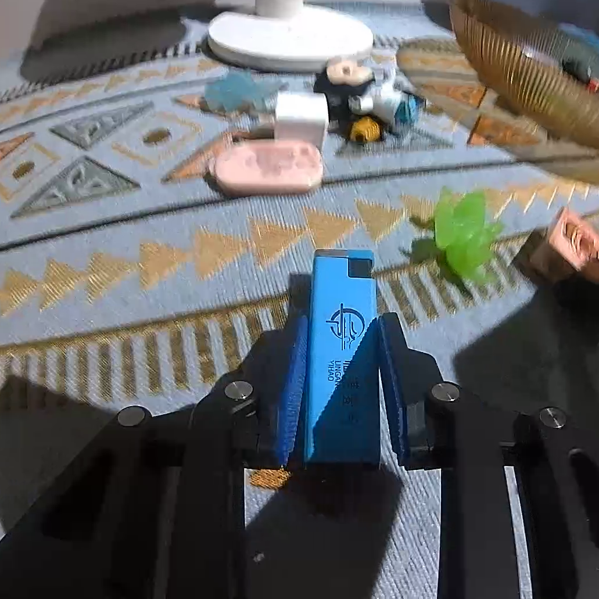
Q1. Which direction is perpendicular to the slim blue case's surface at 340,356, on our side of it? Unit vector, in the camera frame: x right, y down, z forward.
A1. (0.00, -0.45, -0.89)

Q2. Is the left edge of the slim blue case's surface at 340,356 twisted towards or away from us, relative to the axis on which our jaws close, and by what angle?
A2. towards by 5 degrees

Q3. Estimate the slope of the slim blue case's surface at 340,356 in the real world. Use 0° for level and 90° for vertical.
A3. 4 degrees

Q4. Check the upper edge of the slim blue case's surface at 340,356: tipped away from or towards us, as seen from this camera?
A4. away

